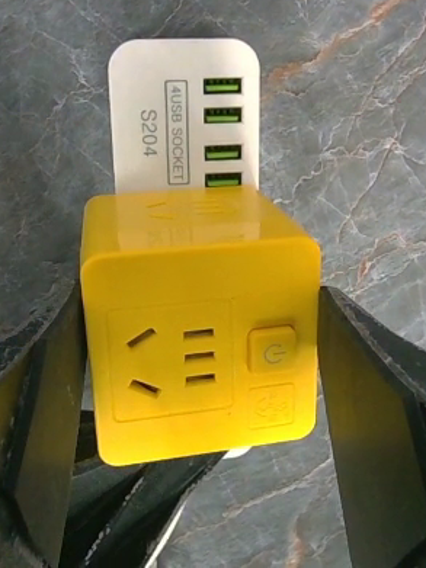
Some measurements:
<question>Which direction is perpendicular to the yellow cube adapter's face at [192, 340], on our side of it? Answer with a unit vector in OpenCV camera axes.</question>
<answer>(0.17, 0.33, -0.93)</answer>
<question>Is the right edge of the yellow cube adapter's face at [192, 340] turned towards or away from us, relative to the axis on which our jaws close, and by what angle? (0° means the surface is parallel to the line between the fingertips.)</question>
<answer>Away by 9°.</answer>
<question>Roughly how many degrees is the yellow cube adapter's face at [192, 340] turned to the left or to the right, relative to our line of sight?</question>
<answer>Right by 9°.</answer>
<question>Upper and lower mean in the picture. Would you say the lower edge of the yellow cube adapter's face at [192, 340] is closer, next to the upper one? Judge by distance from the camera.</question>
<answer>No.</answer>
